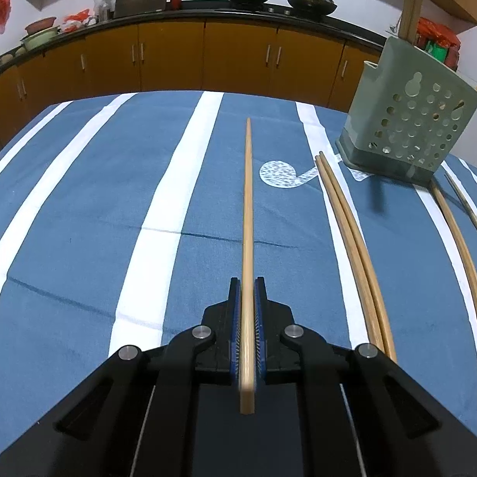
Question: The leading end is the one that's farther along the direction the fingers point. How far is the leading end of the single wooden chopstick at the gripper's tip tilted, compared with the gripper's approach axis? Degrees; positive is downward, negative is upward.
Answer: -30

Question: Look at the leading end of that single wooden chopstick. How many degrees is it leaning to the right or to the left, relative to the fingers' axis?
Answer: 1° right

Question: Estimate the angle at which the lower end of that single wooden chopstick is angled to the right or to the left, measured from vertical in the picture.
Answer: 0°

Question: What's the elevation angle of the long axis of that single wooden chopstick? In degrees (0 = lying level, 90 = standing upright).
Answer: 6°

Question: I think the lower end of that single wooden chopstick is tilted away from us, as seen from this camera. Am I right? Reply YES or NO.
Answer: NO

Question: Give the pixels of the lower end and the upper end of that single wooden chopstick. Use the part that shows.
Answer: x=247, y=414 and x=248, y=118

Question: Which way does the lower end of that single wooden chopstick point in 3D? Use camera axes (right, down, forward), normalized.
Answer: x=-0.03, y=0.75, z=-0.66

